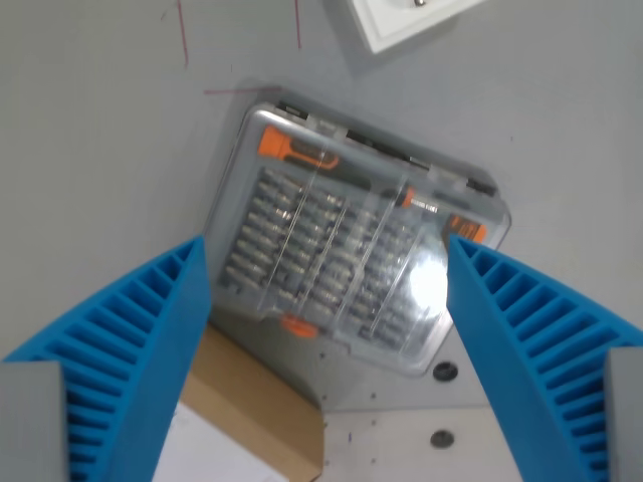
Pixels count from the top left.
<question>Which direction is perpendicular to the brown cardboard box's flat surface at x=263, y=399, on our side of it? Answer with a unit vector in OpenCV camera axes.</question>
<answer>(0.69, -0.66, -0.29)</answer>
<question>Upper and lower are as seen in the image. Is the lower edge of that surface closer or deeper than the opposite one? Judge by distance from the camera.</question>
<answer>closer</answer>
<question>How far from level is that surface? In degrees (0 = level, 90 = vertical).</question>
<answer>89°</answer>
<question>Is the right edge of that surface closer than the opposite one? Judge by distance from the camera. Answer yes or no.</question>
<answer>no</answer>
